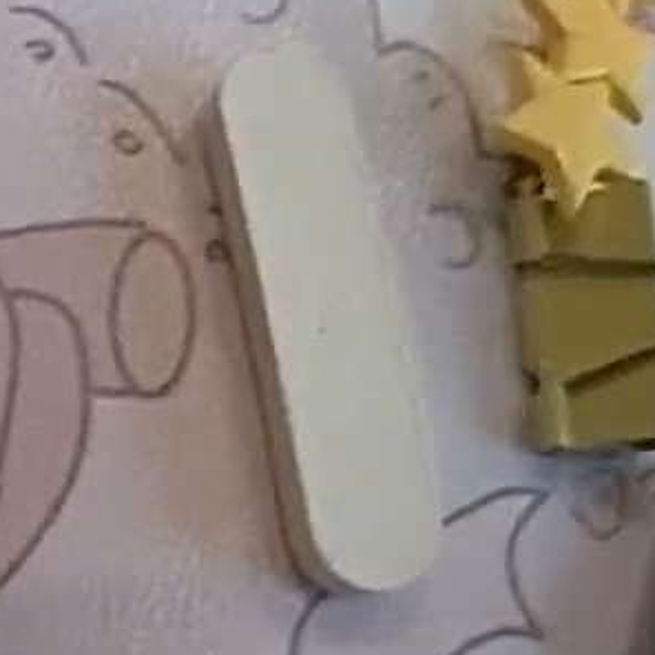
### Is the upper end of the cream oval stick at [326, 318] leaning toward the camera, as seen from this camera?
no

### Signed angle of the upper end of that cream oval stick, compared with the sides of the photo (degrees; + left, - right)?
12

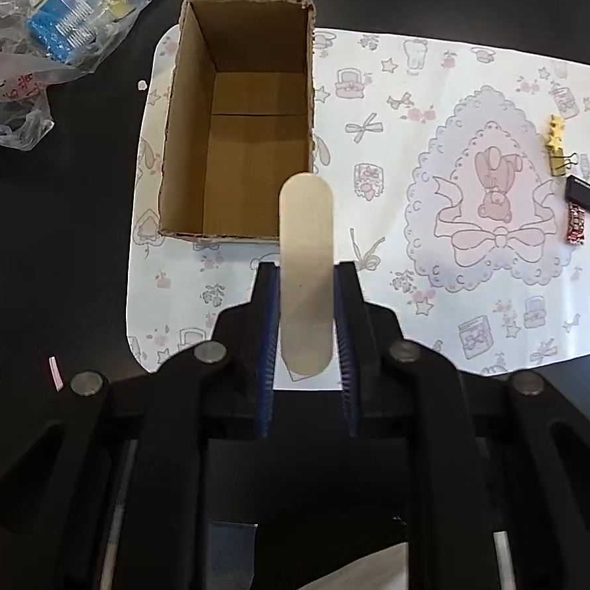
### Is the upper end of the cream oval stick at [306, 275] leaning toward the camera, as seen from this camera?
yes

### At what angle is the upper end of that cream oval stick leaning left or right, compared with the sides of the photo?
0 degrees

